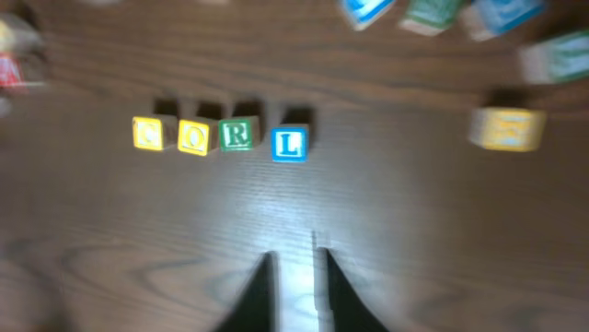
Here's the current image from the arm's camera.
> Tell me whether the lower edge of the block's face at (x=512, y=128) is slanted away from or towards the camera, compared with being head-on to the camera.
away
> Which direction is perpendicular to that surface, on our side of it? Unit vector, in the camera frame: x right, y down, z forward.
x=-0.21, y=0.30, z=-0.93
